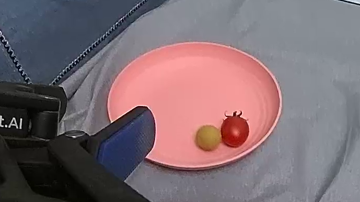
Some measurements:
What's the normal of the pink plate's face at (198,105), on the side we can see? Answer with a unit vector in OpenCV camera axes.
(-0.09, -0.67, -0.74)
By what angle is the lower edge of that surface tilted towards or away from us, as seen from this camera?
towards by 41 degrees
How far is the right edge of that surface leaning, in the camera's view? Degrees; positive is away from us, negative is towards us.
-5
